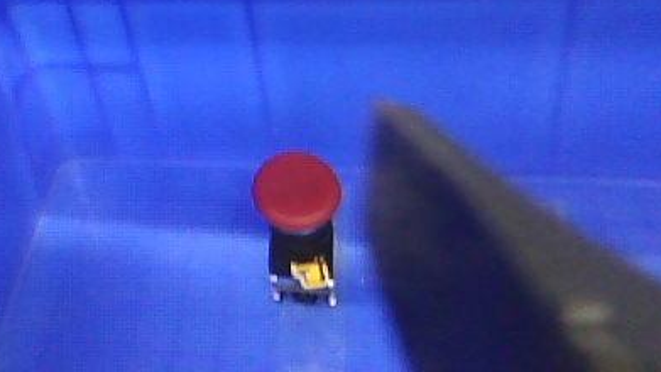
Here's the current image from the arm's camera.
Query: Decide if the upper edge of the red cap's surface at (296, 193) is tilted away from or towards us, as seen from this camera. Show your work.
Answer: Normal (right, down, forward): (-0.04, -0.52, -0.85)
Result: Away from us.
